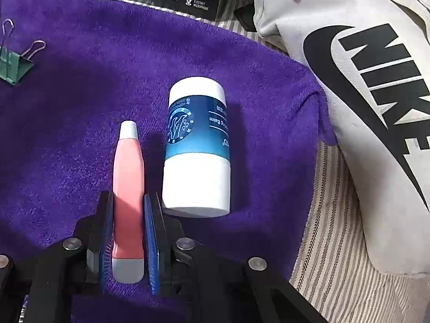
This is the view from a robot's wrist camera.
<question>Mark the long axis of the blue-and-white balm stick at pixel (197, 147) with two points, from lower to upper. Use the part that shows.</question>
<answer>(194, 217) and (196, 76)</answer>
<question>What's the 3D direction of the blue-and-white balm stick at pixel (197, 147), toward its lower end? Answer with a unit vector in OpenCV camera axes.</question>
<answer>(0.01, 0.94, -0.34)</answer>
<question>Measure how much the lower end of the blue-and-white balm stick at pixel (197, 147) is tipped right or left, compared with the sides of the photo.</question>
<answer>left by 1 degree</answer>
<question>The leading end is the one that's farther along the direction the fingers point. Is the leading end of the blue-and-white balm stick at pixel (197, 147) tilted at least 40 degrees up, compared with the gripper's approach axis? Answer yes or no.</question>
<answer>yes</answer>
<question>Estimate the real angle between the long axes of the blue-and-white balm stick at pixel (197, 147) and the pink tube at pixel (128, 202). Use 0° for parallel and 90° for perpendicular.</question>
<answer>8 degrees</answer>
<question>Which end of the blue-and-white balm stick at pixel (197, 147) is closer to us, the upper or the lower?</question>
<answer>lower</answer>
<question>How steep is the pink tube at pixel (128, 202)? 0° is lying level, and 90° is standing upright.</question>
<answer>5 degrees</answer>
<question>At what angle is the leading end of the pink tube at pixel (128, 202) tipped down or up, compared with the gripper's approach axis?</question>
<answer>up by 55 degrees</answer>
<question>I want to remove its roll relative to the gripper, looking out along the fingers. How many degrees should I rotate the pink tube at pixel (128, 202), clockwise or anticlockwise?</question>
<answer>turn it anticlockwise by 1 degree</answer>
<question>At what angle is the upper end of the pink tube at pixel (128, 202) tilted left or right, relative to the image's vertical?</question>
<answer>right by 1 degree</answer>
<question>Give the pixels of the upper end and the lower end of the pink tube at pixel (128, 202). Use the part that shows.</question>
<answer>(129, 121) and (127, 283)</answer>
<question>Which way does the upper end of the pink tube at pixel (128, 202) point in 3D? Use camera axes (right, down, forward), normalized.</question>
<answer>(-0.10, -0.97, 0.24)</answer>
